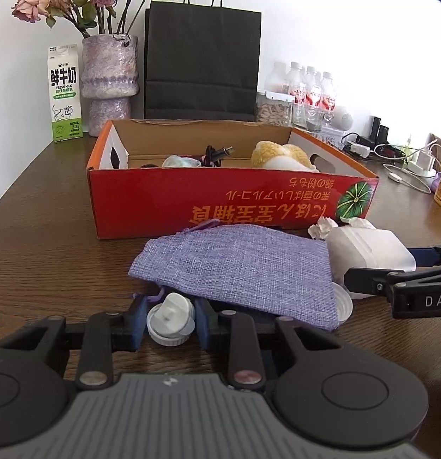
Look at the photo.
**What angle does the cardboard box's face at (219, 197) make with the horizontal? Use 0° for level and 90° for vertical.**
87 deg

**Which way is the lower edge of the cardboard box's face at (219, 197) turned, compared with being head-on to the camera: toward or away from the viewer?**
away from the viewer

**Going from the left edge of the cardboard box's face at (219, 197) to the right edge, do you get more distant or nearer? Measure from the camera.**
more distant

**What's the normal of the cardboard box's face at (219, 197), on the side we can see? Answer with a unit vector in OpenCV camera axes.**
x=0.27, y=0.61, z=-0.75

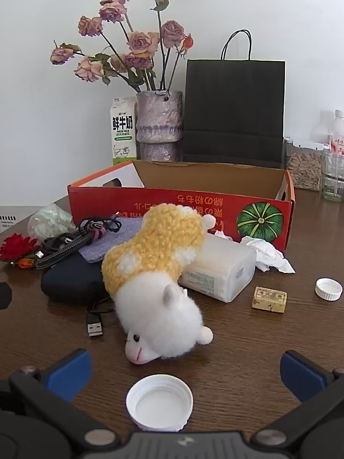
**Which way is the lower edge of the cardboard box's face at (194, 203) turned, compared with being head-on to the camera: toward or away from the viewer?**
away from the viewer

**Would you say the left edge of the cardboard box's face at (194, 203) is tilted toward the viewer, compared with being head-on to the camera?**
no

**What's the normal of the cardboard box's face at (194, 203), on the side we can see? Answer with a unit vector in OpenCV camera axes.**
x=-0.32, y=0.40, z=-0.86

